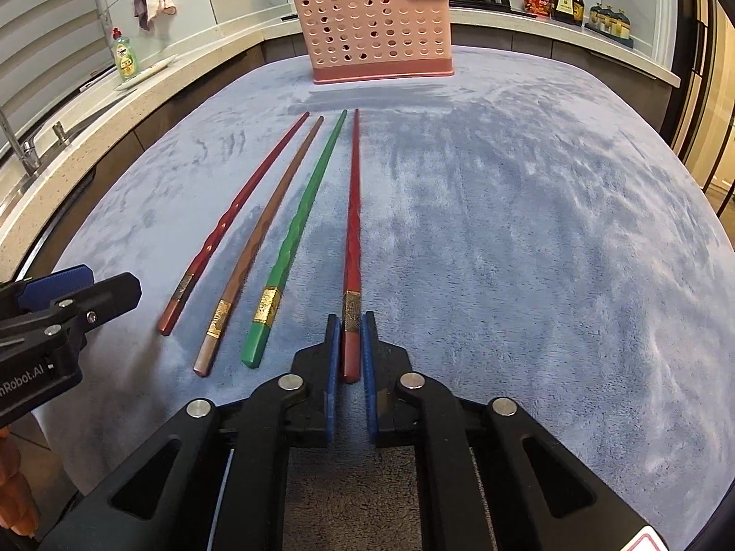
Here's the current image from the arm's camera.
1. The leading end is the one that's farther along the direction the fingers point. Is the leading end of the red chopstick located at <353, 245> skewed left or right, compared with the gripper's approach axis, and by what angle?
Right by 1 degree
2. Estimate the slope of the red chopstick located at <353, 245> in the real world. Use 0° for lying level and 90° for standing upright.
1 degree
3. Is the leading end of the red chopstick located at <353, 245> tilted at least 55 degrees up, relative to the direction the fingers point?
No
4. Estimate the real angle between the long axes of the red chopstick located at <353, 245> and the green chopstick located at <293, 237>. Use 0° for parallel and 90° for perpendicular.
7 degrees
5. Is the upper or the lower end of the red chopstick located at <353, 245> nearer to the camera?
Lower
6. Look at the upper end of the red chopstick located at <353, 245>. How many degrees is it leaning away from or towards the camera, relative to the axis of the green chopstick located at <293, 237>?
Away by 2 degrees
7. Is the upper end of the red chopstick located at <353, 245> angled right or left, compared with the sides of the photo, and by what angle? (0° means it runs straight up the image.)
Right by 1 degree
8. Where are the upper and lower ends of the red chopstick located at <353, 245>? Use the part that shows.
<356, 108> and <350, 383>
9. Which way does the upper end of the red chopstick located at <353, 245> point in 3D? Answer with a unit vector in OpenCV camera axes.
x=-0.01, y=-0.80, z=0.59
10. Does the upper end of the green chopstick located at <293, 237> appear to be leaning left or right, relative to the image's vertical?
Right
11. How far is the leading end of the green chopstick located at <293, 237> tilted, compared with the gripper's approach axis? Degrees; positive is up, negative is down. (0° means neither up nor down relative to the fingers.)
35
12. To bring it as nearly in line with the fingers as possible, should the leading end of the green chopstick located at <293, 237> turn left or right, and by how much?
Turn it left by 10 degrees
